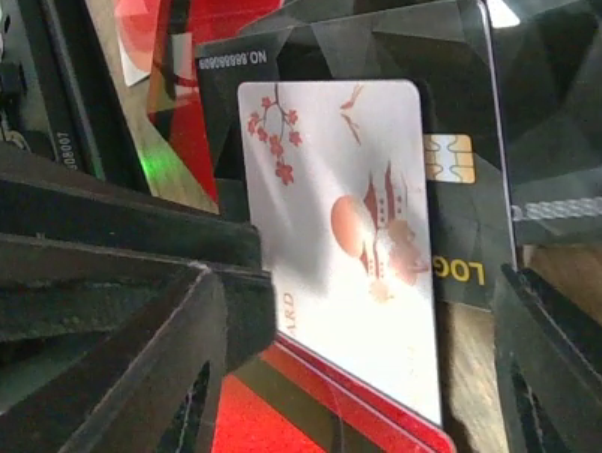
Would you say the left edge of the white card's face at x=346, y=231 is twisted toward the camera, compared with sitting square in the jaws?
No

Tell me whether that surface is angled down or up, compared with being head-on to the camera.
Down

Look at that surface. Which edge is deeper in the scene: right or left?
Left

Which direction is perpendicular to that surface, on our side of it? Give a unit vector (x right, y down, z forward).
[-0.75, 0.23, -0.62]

